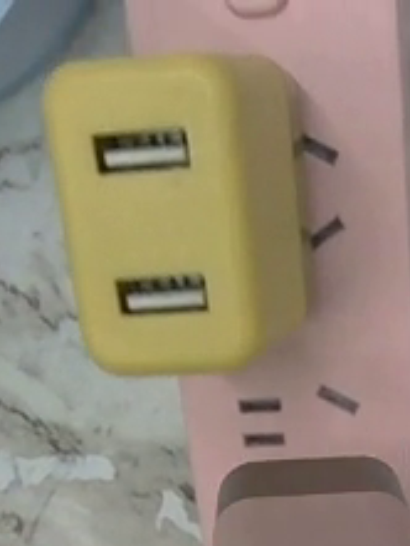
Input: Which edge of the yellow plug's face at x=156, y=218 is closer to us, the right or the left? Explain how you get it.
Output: Normal (right, down, forward): x=-0.26, y=0.14, z=-0.96
Result: right
